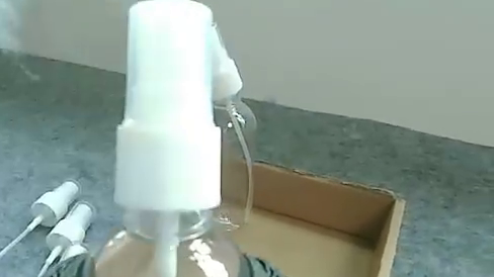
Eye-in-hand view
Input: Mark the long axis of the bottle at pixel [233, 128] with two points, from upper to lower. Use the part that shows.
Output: [220, 24] and [245, 228]
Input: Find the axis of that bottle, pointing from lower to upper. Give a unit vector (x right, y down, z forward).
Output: (-0.09, -0.81, -0.58)
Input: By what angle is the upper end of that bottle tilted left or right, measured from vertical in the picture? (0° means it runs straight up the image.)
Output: Left by 7 degrees
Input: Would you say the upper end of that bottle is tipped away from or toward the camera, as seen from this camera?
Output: Toward the camera
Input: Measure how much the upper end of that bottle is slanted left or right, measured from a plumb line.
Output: Left by 7 degrees
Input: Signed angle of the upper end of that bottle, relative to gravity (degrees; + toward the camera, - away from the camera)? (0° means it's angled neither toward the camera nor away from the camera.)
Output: 3
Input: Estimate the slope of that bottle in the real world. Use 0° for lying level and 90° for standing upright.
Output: 82 degrees
